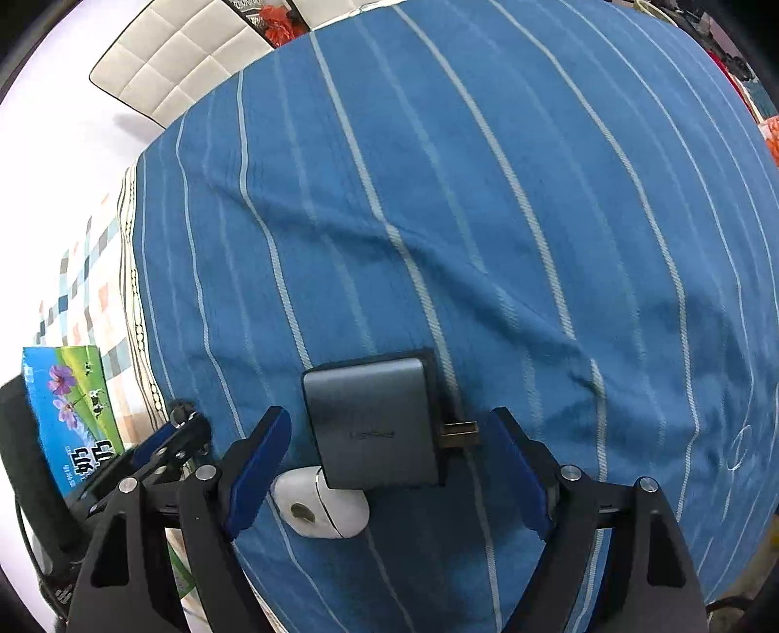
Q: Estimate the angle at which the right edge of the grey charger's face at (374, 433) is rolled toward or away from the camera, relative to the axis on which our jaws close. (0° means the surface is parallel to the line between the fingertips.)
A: toward by 22°
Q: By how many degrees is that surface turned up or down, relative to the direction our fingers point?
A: up by 12°
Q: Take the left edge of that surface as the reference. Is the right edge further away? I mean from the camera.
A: no
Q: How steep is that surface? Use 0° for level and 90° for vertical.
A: 7°
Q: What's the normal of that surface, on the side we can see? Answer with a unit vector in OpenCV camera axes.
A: [-0.35, 0.00, -0.94]
